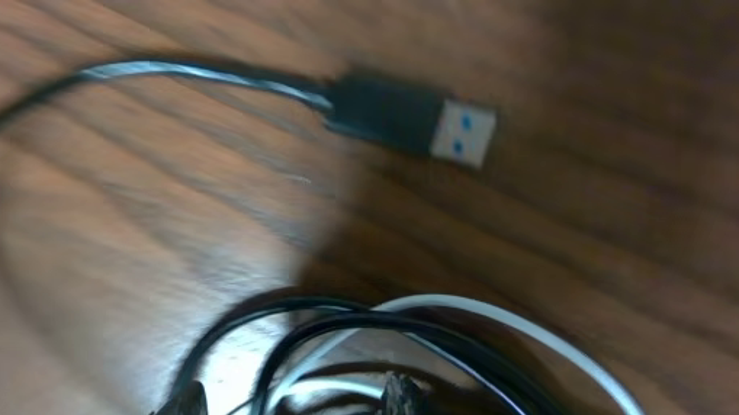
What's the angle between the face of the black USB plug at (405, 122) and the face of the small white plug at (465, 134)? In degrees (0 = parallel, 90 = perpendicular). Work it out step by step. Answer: Normal (right, down, forward): x=-0.02, y=0.00, z=-1.00
Other normal: x=-0.02, y=0.00, z=-1.00
Result: 0 degrees
